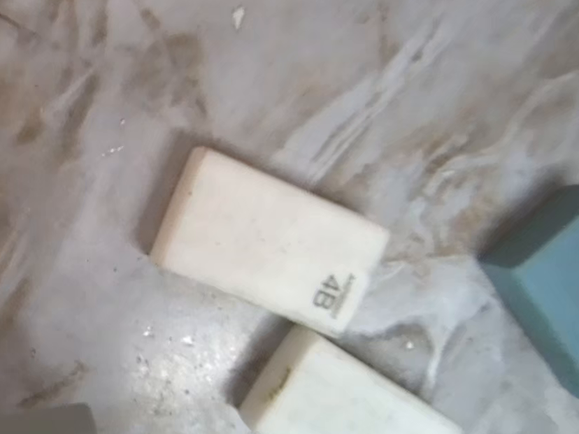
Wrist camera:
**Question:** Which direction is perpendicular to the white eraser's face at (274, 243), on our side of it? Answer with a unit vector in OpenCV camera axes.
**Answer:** [0.47, 0.17, -0.87]

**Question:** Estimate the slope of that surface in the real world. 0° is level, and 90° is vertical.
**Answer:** 1 degree

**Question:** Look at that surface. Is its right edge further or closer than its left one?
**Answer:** further

